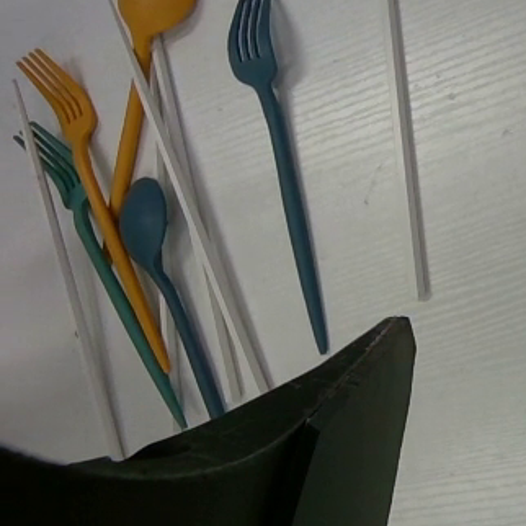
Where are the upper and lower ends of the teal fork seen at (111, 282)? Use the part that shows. (36, 122) and (181, 429)
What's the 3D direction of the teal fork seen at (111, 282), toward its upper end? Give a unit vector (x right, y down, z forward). x=-0.42, y=-0.88, z=0.24
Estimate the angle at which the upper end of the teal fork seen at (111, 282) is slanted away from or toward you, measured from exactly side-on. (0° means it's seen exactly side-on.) away by 18°
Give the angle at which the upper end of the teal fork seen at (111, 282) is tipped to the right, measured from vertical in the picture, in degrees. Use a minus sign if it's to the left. -25
